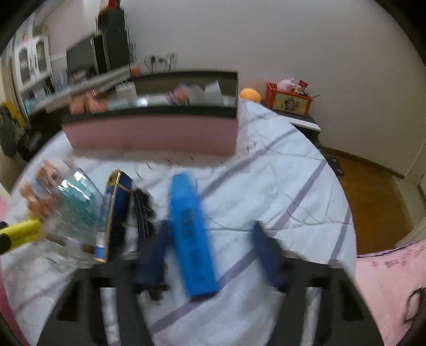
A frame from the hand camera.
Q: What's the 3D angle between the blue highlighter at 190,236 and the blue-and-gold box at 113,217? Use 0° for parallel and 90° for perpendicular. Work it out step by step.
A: Ends: upper 178,174; lower 205,296
Axis, lower to upper (right, down, forward): x=-0.26, y=-0.72, z=0.64
Other ends: upper 123,171; lower 108,263
Other axis, lower to upper: x=-0.06, y=-0.82, z=0.57
Result: 13°
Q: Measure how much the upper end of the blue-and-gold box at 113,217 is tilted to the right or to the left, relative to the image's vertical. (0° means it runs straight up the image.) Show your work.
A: Ends: upper 123,171; lower 108,263
Result: right by 9°
